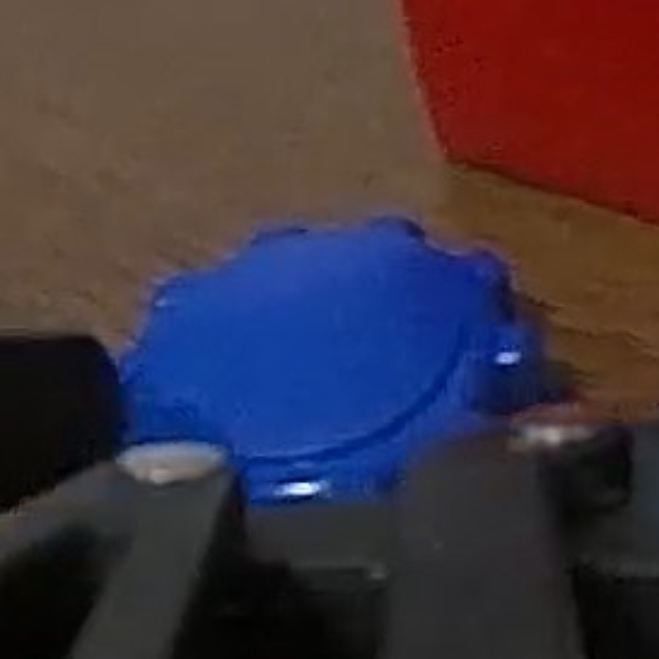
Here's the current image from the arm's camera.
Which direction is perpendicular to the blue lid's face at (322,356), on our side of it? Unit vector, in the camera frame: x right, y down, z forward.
[-0.24, -0.75, -0.61]
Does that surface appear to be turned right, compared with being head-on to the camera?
No.
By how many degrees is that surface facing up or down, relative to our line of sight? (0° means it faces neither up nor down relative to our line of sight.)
Up by 50 deg.
